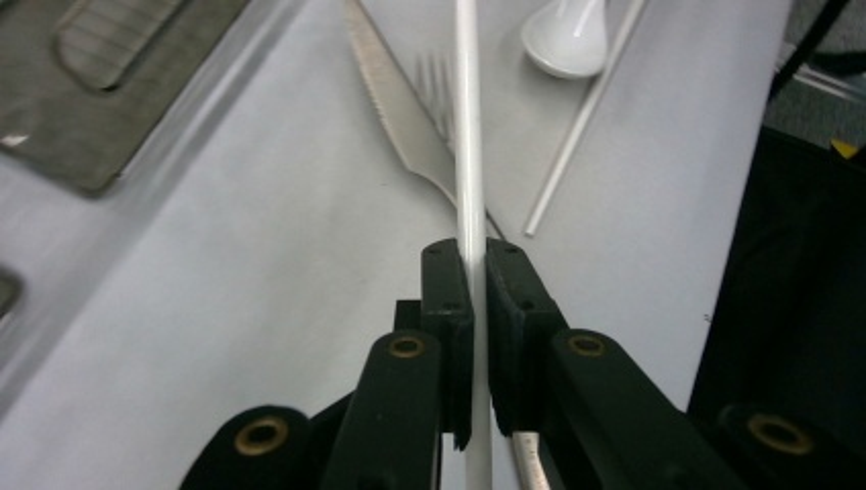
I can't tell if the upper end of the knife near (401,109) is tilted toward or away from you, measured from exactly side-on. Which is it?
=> Away.
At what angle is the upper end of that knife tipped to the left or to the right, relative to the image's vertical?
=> Left by 29 degrees.
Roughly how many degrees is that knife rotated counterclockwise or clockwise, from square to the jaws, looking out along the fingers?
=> CCW by 30 degrees.
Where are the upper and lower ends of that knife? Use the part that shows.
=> (342,3) and (453,203)
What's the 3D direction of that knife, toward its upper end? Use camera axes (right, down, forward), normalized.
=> x=-0.47, y=-0.88, z=0.10
